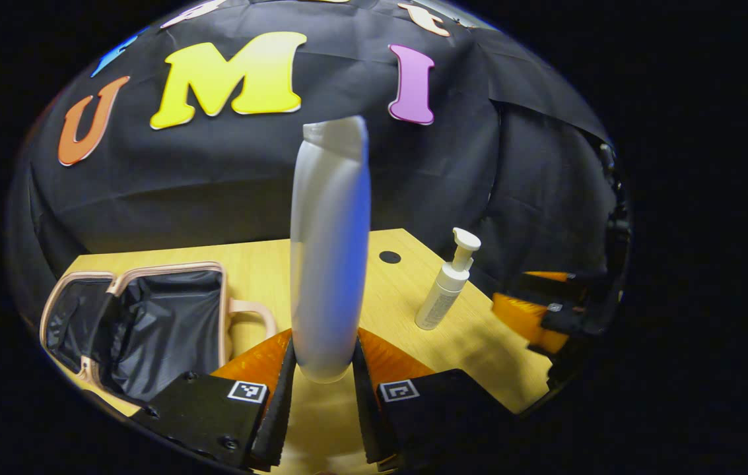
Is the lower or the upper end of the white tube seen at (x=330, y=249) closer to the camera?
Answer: The upper end
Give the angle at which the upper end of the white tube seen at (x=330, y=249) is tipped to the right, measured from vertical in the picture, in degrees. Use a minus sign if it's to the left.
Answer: 3
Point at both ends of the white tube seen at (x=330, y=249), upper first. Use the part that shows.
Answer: (x=336, y=115) and (x=322, y=382)
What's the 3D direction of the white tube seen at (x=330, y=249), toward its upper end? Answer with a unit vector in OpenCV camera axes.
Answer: x=0.10, y=-0.96, z=-0.24
